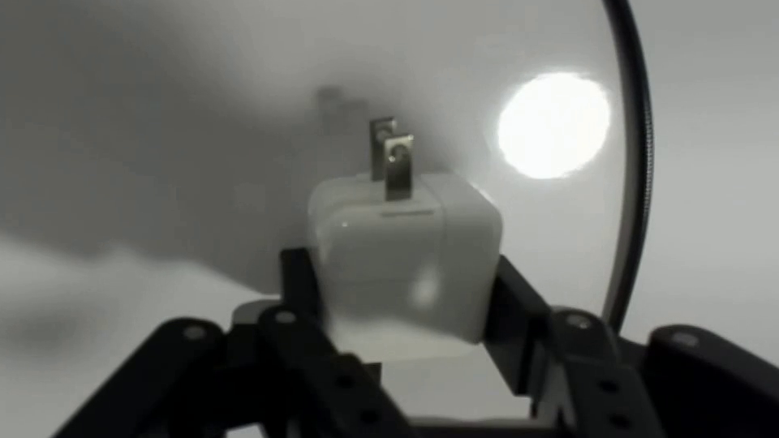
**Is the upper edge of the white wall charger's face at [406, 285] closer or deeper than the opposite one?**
Closer

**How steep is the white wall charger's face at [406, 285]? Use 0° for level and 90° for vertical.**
1°

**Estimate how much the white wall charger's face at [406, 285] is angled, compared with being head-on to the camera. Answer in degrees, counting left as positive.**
-18

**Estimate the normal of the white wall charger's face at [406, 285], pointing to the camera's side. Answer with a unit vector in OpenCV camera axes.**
(0.24, 0.43, -0.87)

